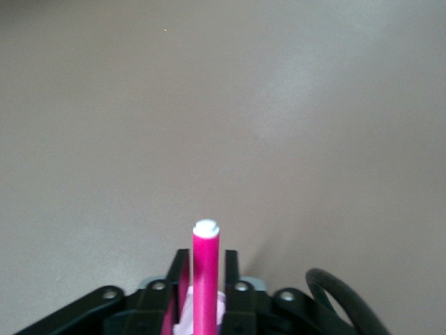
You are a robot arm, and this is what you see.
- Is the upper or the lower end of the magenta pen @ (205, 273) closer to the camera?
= Upper
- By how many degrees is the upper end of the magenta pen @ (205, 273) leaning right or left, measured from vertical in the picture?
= 2 degrees right
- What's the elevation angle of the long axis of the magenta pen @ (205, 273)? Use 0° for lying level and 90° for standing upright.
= 39 degrees
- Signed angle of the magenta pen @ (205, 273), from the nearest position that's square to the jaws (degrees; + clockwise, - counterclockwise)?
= 4
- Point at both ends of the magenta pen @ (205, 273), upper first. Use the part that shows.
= (207, 219) and (203, 334)
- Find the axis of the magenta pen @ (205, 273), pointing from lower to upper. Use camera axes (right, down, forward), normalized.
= (0.05, -0.97, -0.26)
